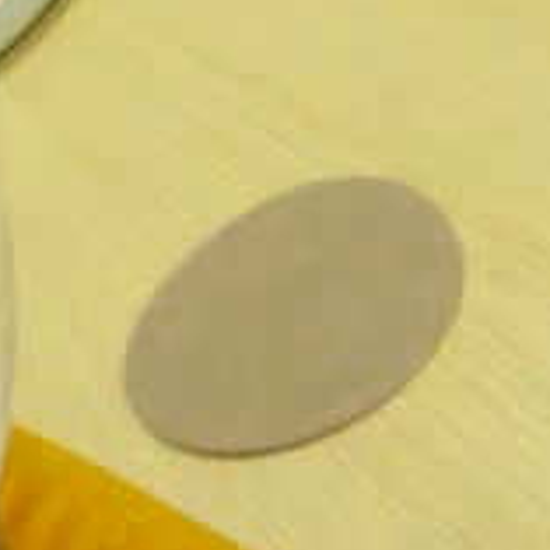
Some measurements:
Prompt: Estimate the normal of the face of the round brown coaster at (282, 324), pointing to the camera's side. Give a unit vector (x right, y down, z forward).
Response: (-0.43, -0.61, -0.67)

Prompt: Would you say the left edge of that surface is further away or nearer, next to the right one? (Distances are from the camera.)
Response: Further away.

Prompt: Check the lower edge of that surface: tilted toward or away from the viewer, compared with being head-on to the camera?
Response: Toward.

